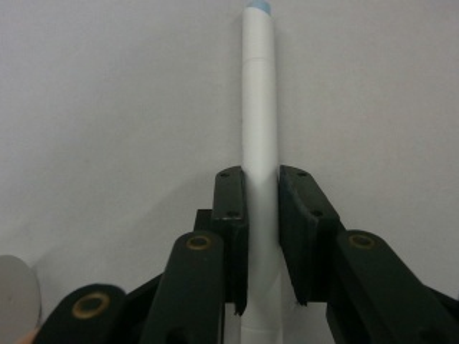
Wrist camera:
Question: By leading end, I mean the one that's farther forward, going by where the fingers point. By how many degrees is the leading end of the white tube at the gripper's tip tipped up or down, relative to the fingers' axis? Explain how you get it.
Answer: Ends: upper column 257, row 1; lower column 267, row 343
Axis, lower to upper (right, down, forward): (0.00, -0.95, 0.31)
Fingers: (0.02, -0.30, 0.95)
Result: 54 degrees up

